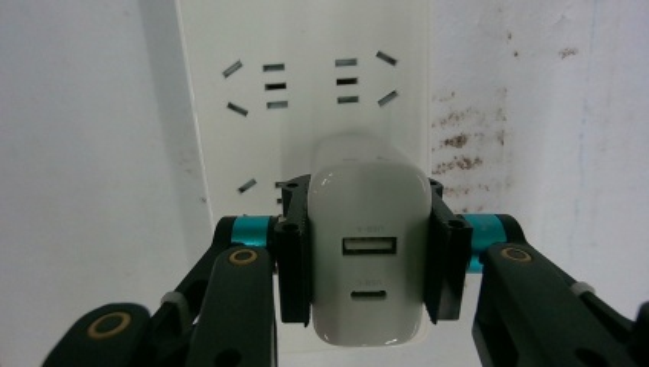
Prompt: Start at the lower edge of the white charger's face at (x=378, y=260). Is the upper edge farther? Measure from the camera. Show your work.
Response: Normal (right, down, forward): x=0.03, y=0.24, z=-0.97
Result: nope

